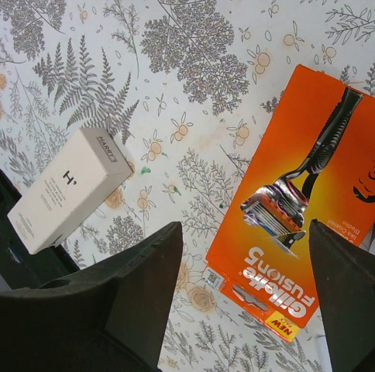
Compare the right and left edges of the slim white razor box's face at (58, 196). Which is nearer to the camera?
The right edge
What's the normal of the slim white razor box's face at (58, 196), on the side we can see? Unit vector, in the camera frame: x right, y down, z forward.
[-0.54, 0.16, -0.83]
